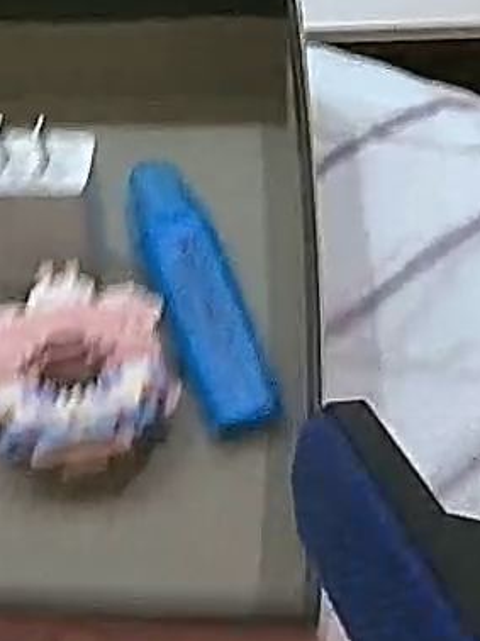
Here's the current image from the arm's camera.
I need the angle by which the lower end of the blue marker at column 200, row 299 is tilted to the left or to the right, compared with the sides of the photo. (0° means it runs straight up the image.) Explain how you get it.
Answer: Ends: lower column 254, row 437; upper column 144, row 162
Result: 22 degrees right
